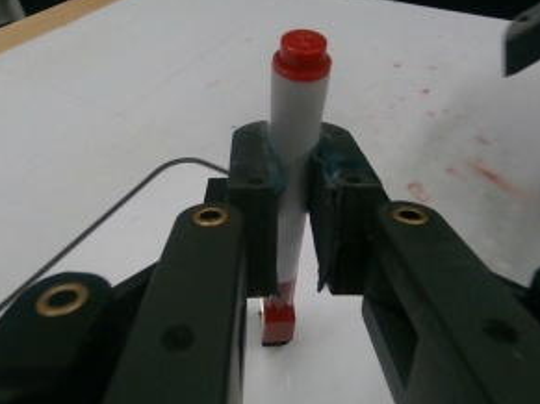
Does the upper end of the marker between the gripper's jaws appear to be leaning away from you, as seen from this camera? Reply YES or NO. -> NO
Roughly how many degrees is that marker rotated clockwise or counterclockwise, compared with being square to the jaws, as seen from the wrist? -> Clockwise by 2°.
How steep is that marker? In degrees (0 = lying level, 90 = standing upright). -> 77°.
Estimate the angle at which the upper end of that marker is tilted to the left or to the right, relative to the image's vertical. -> To the right by 4°.
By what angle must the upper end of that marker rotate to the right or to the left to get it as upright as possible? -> Turn it to the left by 2°.
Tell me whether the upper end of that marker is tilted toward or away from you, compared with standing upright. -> Away from me.
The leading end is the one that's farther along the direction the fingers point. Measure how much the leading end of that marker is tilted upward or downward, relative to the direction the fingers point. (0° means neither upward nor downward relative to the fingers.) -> Downward by 75°.
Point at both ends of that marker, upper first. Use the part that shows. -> 303,30 and 279,345
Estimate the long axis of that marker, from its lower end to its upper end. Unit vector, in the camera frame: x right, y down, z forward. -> (0.03, -0.82, -0.57)
